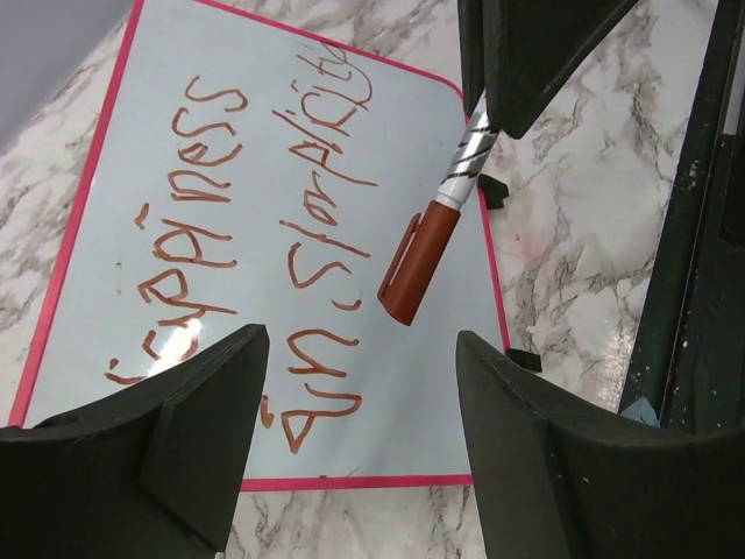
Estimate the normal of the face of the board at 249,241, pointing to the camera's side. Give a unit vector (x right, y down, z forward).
[0.37, -0.42, -0.83]
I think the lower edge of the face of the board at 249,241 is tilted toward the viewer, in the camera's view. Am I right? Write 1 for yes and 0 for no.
1
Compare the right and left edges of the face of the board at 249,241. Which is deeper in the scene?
Right.
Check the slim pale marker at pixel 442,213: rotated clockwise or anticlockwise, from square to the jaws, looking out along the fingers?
Clockwise.
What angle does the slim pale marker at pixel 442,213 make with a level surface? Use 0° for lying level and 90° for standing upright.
29 degrees.
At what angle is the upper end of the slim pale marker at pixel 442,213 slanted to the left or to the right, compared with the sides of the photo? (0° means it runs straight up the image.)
Right by 26 degrees.
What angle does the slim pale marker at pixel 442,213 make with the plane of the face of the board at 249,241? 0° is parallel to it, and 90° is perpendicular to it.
44 degrees.
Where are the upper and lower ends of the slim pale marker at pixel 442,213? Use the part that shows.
498,99 and 390,317
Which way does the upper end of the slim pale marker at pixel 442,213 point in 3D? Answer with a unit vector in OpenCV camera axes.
[0.42, -0.88, -0.19]
